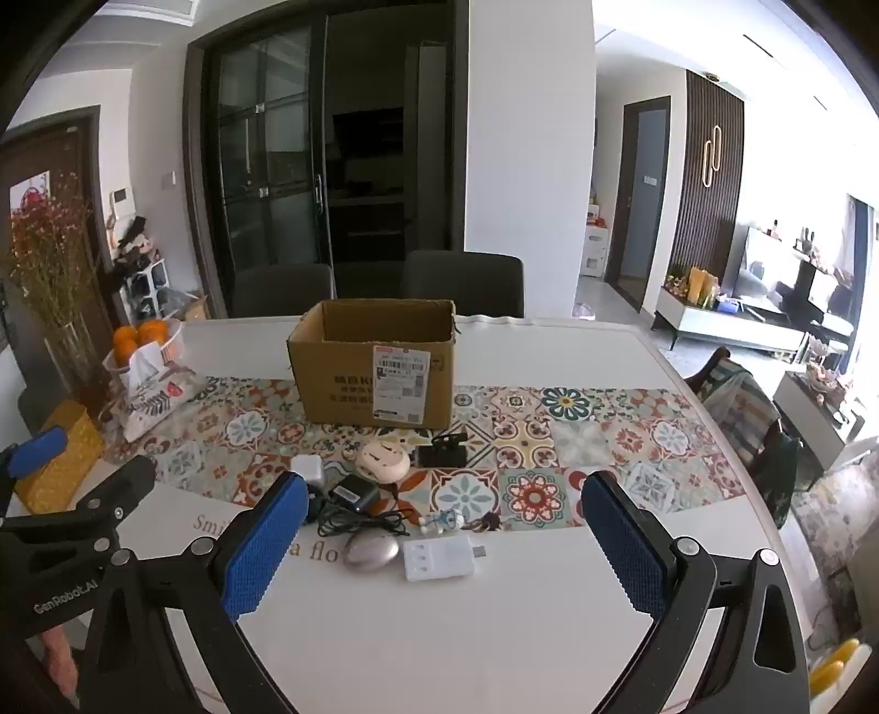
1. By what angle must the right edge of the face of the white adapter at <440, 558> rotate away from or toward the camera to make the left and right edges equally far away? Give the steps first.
Normal (right, down, forward): [0.01, -0.84, -0.54]
Result: 0°
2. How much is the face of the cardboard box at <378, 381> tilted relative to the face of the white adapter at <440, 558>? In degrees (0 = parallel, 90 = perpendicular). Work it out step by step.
Normal (right, down, forward): [-0.04, 0.52, -0.85]
Other normal: [0.01, -0.84, -0.54]
Result: 89°
